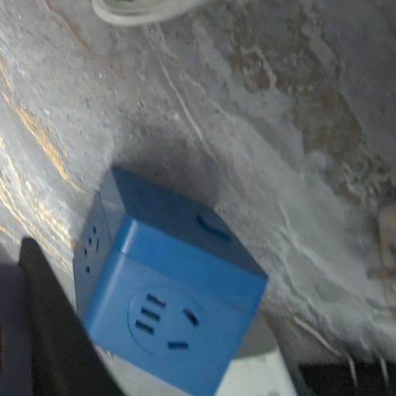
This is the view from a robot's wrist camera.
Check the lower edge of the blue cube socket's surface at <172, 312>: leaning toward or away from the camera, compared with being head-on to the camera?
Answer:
Away.
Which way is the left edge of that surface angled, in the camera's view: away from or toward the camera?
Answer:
Toward.
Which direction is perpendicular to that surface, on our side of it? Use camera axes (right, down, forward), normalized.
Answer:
[0.29, 0.35, -0.89]
